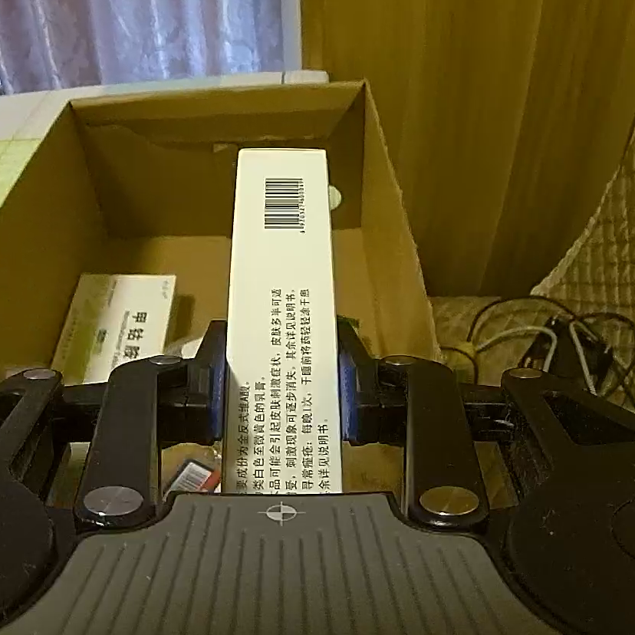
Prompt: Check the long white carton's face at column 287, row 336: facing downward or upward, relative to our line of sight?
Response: up

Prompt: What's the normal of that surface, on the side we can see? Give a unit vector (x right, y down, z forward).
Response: x=0.03, y=-0.43, z=-0.90

